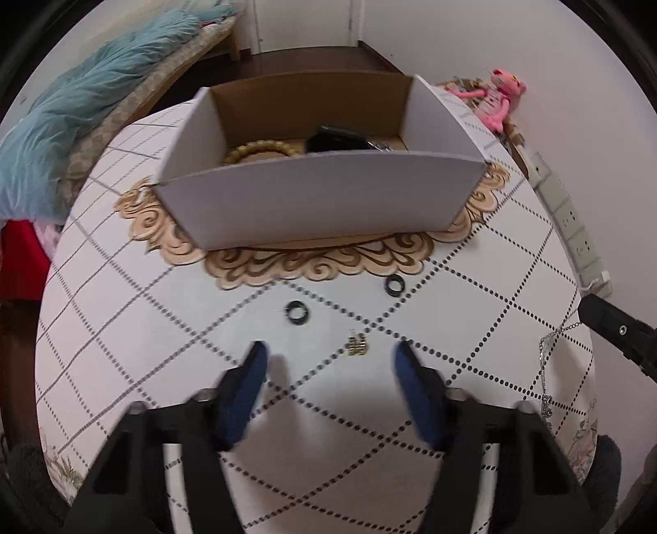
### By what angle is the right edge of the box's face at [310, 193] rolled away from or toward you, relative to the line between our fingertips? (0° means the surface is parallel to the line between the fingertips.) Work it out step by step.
Normal (right, down, forward): x=0.12, y=0.89, z=-0.45
Line between the fingertips: x=1.00, y=0.01, z=0.01
Result: 7 deg away

